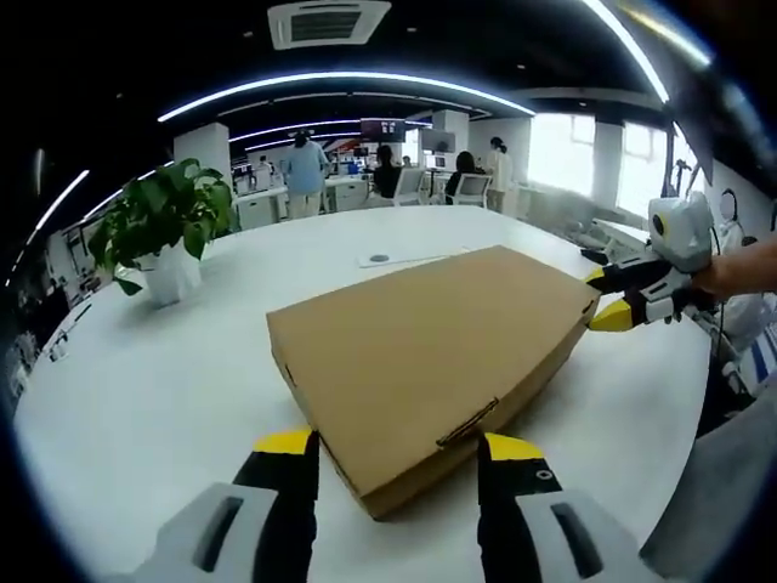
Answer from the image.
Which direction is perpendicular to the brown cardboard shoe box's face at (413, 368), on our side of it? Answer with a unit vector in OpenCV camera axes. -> (-0.01, -0.87, -0.49)
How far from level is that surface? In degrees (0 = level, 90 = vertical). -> 2 degrees
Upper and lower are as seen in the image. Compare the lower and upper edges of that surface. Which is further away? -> upper
